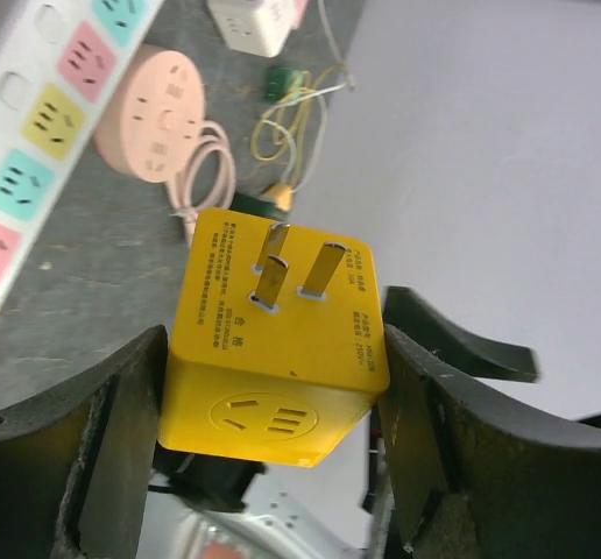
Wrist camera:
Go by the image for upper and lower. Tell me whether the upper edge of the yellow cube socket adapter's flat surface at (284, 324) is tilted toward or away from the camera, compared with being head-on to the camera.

Away

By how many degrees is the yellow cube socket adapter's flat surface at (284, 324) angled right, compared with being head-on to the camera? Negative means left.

19

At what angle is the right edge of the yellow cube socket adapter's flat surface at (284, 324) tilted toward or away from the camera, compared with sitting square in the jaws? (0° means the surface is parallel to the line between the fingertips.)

15 degrees away

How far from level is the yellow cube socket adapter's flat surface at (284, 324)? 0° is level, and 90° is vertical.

78 degrees

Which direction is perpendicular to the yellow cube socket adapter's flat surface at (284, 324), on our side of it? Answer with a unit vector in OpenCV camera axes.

(0.30, -0.61, -0.74)

